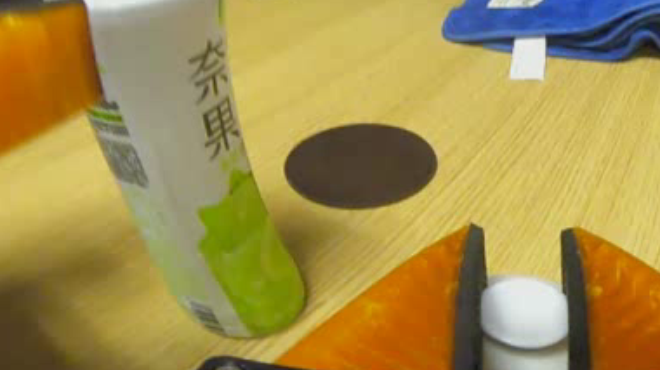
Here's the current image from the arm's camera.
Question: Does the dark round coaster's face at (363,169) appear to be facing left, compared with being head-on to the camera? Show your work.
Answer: Normal (right, down, forward): [-0.15, -0.76, -0.63]
Result: yes

